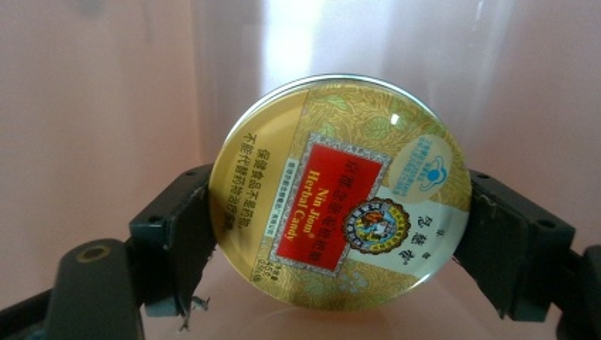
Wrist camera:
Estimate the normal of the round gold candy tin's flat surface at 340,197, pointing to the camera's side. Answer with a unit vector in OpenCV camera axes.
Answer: (-0.03, 0.32, -0.95)
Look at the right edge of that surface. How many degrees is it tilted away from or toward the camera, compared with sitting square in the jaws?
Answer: toward the camera by 2°
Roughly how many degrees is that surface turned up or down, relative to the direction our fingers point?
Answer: down by 2°
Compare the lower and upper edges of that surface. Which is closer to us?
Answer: the upper edge
